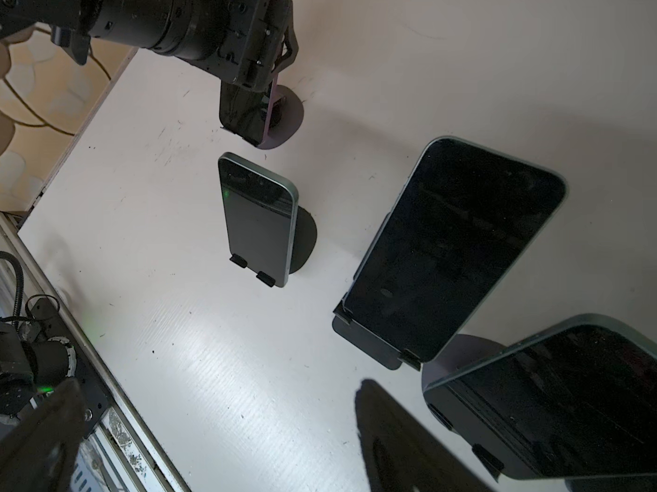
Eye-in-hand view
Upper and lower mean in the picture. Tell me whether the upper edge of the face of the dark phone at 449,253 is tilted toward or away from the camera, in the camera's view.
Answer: toward the camera
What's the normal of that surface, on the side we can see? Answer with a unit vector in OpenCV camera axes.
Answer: [-0.35, 0.35, -0.87]
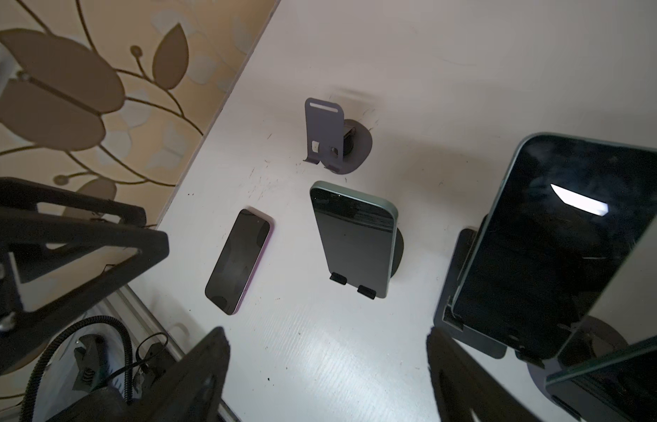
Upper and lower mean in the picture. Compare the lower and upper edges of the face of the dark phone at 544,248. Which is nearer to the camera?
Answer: the upper edge
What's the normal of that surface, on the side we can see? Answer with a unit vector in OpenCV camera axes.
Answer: [-0.49, 0.32, -0.81]
